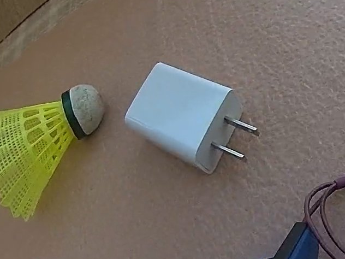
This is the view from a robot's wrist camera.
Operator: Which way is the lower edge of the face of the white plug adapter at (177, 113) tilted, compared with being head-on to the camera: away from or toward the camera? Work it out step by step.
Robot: Normal (right, down, forward): x=-0.44, y=-0.37, z=-0.82
Result: toward the camera
